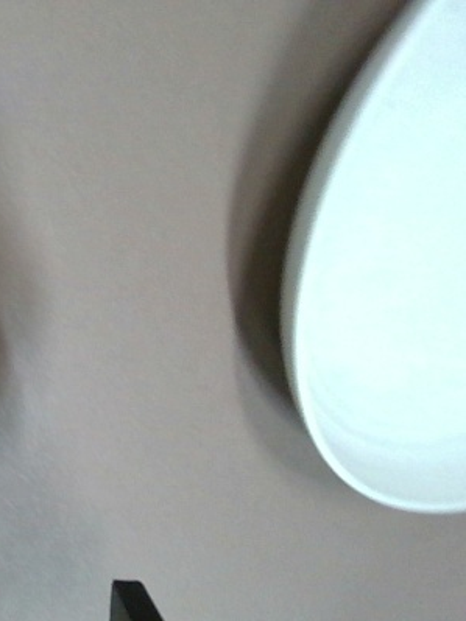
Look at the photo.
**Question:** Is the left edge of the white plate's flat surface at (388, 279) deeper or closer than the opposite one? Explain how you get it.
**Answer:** Normal (right, down, forward): [0.58, 0.33, -0.74]
Result: closer

